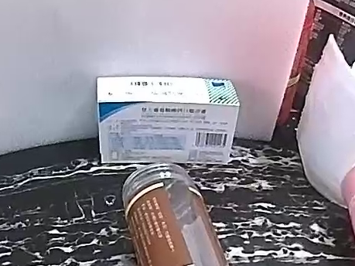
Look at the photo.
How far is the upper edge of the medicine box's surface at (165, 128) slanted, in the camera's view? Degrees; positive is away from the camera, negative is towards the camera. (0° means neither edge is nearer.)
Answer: -37
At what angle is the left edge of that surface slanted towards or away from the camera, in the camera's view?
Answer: towards the camera by 7 deg
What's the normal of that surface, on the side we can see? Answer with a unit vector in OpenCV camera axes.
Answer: x=0.11, y=0.60, z=-0.79
